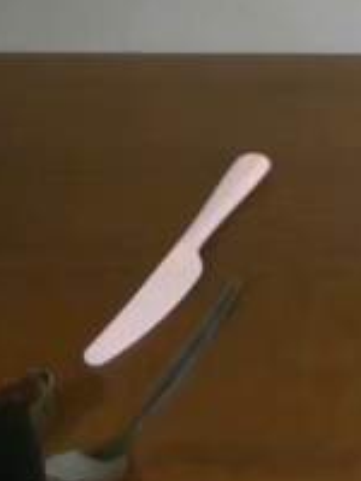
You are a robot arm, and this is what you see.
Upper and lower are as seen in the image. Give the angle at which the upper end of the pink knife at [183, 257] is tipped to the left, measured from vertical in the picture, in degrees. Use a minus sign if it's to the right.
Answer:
-36
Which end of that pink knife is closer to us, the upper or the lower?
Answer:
The lower end
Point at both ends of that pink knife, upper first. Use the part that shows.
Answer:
[259, 152] and [100, 371]
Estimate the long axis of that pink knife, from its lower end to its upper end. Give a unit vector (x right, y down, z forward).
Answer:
(0.44, -0.60, 0.67)
